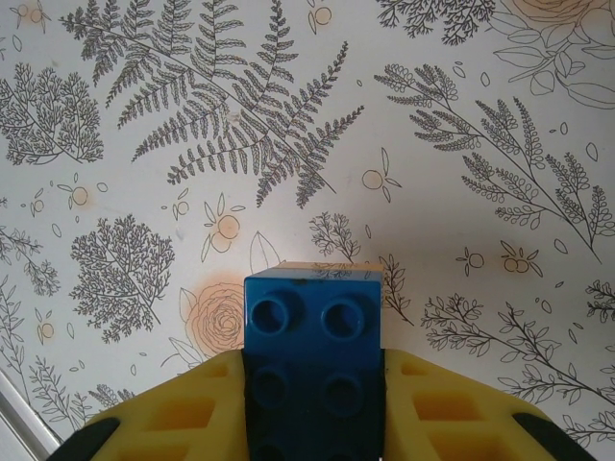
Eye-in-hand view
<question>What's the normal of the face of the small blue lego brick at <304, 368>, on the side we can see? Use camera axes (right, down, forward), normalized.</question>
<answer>[-0.11, -0.05, -0.99]</answer>
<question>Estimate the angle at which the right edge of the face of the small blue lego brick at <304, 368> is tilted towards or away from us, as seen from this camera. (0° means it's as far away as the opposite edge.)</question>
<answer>towards by 7 degrees</answer>
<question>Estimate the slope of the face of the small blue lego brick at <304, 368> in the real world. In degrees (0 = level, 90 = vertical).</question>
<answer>8 degrees</answer>
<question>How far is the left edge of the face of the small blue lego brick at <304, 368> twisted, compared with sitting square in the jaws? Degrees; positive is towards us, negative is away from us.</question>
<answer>-6</answer>
